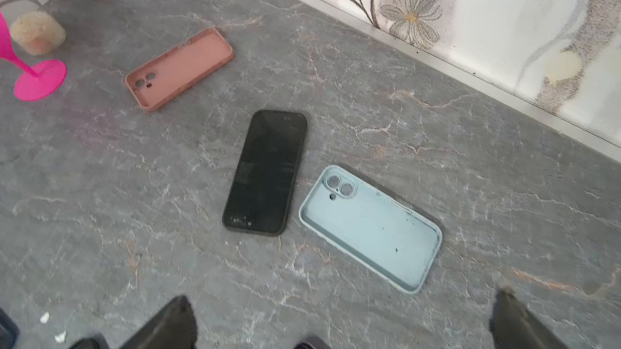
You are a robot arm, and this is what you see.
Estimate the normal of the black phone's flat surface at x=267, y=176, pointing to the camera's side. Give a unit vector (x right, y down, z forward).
(-0.15, -0.39, -0.91)
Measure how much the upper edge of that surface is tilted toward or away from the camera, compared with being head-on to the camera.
23 degrees away from the camera.
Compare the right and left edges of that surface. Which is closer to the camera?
The right edge.
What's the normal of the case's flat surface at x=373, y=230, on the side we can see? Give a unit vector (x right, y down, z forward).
(-0.15, -0.39, -0.91)
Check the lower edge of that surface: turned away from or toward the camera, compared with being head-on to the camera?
Toward the camera.
